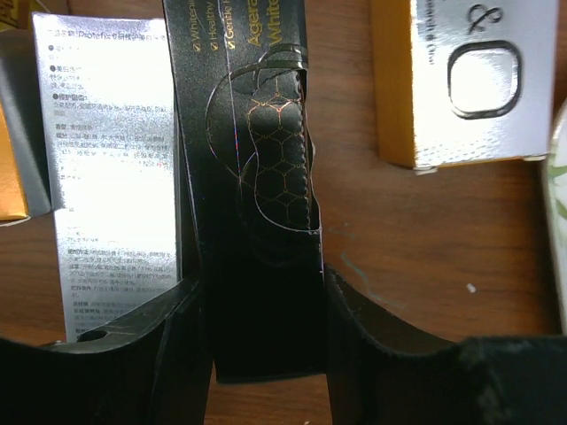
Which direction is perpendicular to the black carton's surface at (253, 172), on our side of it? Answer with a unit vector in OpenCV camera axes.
(0.00, 0.15, -0.99)
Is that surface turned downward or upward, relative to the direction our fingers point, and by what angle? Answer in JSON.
{"direction": "up", "degrees": 39}
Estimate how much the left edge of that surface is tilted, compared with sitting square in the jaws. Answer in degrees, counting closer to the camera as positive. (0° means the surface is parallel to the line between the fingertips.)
0
